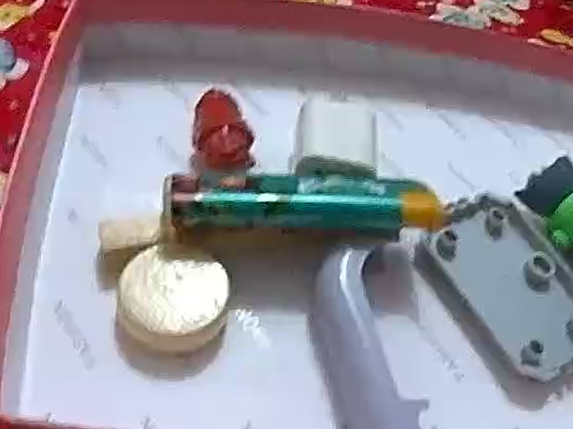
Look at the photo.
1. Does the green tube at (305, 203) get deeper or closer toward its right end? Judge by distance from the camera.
deeper
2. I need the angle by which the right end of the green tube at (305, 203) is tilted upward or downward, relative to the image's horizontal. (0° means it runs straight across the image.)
1 deg downward
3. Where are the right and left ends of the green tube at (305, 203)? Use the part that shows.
(444, 209) and (165, 203)
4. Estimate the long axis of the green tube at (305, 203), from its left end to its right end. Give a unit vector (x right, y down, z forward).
(0.99, 0.01, 0.16)
